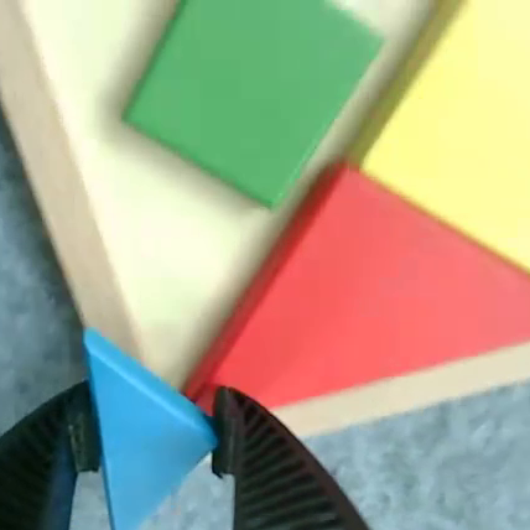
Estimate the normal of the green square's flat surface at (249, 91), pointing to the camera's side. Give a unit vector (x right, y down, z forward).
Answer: (0.19, 0.34, -0.92)
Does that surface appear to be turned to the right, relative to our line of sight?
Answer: yes
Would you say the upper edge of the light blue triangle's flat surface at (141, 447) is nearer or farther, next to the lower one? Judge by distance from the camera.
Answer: nearer
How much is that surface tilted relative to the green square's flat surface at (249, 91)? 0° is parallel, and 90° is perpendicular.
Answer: 0 deg
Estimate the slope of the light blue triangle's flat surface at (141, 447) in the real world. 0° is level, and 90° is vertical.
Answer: 2 deg
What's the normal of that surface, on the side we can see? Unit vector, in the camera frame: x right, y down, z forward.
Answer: (0.20, 0.34, -0.92)
